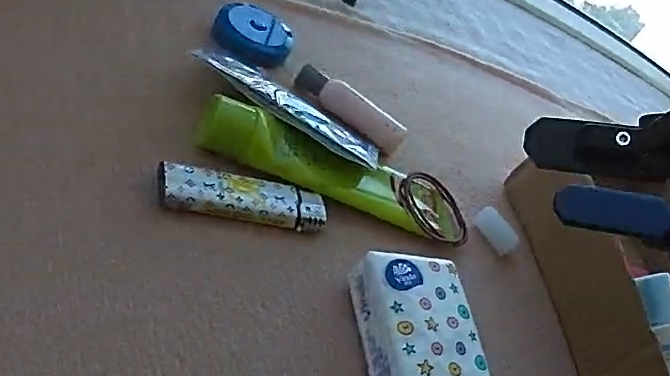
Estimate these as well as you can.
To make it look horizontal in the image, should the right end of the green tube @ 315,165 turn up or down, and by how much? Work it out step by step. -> Ends: right 425,221; left 202,113
Result: Turn it 26 deg up.
